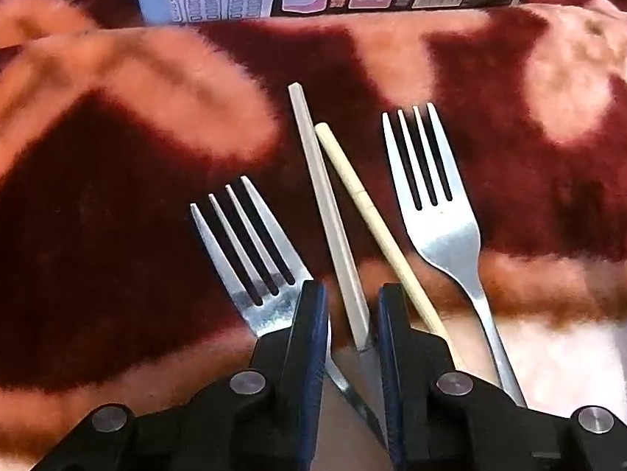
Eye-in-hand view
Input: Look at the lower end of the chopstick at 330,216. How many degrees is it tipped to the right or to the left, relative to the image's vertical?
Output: 16 degrees right
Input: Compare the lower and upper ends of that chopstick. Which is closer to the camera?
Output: Lower
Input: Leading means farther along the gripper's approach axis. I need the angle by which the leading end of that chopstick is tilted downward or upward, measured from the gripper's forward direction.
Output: 52 degrees up
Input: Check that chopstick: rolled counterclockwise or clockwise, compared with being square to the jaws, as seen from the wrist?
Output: CCW
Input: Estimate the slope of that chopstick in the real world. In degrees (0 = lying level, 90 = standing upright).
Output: 2 degrees
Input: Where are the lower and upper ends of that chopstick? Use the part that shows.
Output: 368,348 and 293,82
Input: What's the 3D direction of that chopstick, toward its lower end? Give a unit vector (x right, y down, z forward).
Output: (0.25, 0.93, -0.28)
